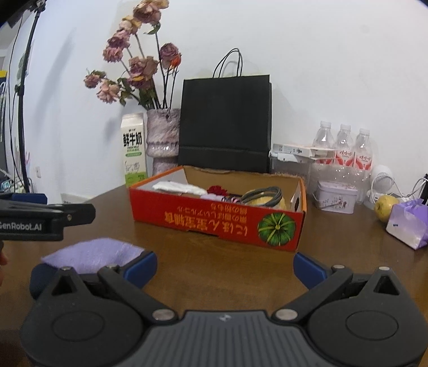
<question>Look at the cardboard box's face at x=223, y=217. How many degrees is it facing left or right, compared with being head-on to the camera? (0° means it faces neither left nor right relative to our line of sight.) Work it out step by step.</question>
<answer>Normal (right, down, forward): (-0.36, 0.29, -0.89)
Result: 21 degrees left.</answer>
